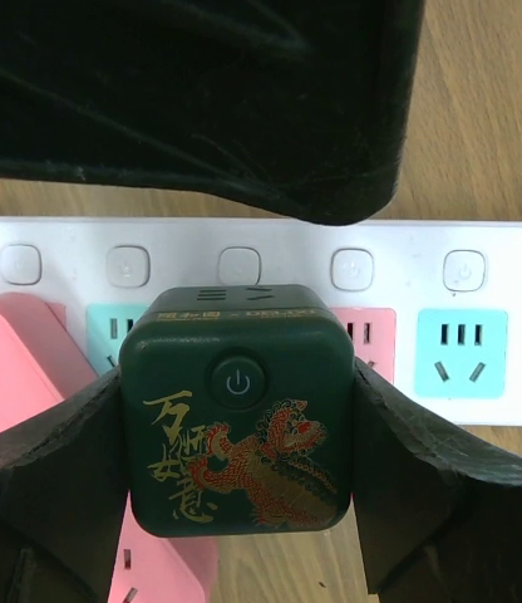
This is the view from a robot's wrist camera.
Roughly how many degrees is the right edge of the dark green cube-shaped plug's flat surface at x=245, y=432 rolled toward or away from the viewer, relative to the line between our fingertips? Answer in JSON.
{"direction": "away", "degrees": 2}
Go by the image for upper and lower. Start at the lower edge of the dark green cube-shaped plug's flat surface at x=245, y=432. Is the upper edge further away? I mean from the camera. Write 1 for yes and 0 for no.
0
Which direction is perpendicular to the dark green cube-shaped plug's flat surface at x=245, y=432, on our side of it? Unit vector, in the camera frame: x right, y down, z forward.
[0.04, 0.17, -0.99]
